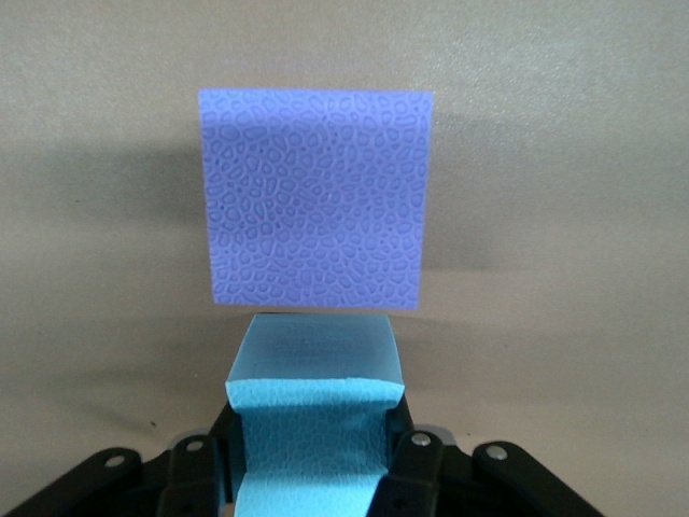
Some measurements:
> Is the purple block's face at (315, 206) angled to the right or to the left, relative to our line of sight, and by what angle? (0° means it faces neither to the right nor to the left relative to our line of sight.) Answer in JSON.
{"direction": "left", "degrees": 7}
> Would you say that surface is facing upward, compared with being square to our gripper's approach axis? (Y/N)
N
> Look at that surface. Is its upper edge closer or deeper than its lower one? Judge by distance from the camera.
Closer
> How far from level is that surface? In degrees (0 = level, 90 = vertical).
2 deg
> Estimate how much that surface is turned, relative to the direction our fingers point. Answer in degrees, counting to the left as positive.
4
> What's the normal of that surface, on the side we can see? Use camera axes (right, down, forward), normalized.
[-0.06, 0.31, -0.95]
